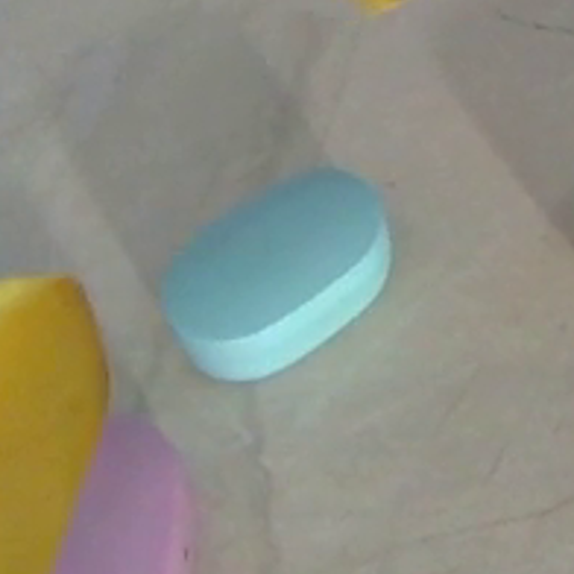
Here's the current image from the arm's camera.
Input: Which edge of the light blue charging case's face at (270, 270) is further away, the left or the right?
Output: the left edge
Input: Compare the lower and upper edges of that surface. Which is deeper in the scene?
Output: the upper edge
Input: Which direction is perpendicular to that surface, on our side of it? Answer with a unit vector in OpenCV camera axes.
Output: [-0.21, -0.58, -0.79]
